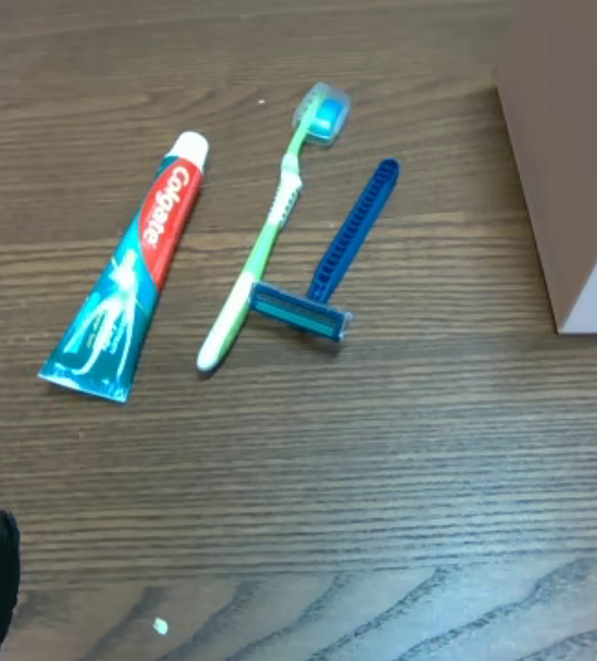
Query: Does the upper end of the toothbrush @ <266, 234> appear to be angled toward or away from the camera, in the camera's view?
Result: away
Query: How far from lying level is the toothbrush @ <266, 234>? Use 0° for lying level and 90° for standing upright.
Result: 2 degrees
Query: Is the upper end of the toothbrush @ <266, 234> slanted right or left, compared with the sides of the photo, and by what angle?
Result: right by 22 degrees
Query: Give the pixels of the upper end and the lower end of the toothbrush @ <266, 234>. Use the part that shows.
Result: <328, 85> and <209, 375>
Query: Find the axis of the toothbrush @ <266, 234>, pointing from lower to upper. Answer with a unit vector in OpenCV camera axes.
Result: [0.25, -0.78, 0.58]
